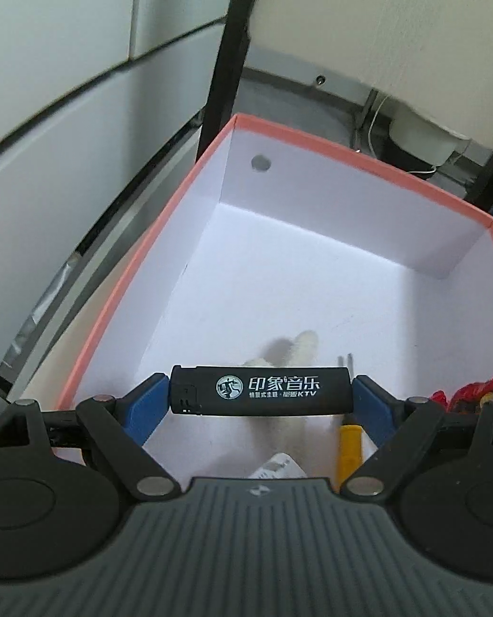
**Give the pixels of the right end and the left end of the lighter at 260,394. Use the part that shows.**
352,393 and 167,391

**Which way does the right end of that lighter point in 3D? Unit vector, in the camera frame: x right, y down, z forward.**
[1.00, 0.03, 0.02]

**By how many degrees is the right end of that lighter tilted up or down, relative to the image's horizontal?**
1° down.

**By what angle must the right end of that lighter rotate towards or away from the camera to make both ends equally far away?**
Turn it 4° towards the camera.

